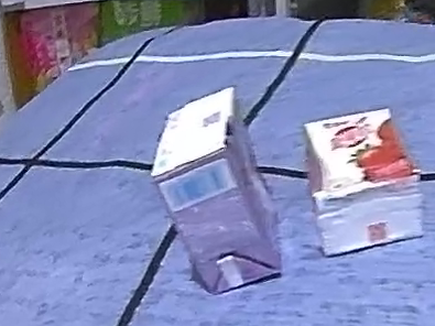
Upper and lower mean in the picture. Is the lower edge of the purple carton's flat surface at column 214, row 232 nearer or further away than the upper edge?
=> further away
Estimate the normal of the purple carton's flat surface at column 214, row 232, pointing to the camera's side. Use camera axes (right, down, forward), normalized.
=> (0.00, 0.55, -0.83)
